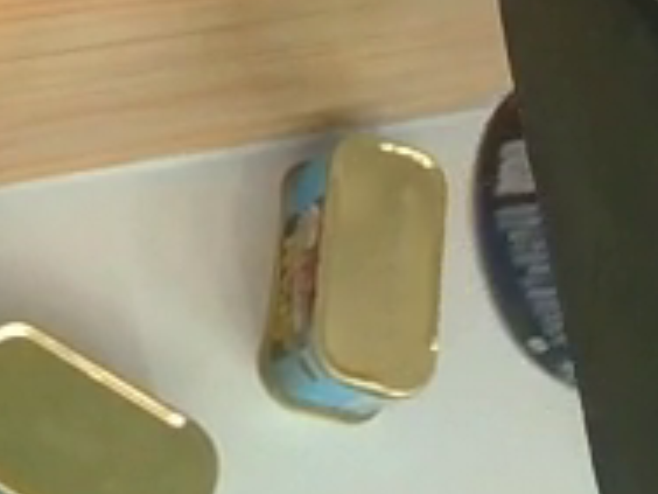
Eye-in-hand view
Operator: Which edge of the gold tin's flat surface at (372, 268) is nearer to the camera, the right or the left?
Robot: left
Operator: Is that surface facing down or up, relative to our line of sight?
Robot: up
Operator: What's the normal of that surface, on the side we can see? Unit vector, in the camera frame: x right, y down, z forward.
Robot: x=0.36, y=-0.25, z=-0.90
